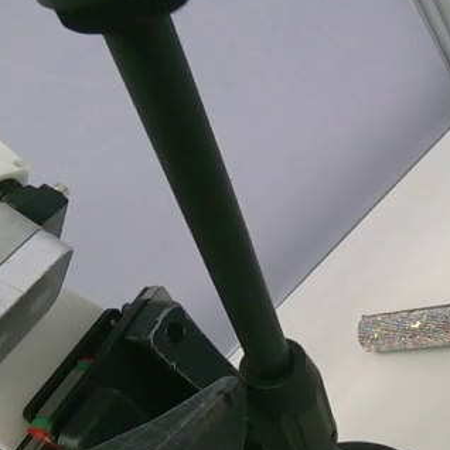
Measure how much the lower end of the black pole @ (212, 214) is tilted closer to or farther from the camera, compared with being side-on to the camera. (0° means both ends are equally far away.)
32° farther from the camera
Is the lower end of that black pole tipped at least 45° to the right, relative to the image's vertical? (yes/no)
No
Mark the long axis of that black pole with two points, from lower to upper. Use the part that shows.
(277, 376) and (135, 22)
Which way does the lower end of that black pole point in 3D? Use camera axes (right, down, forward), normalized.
(0.29, 0.81, 0.50)
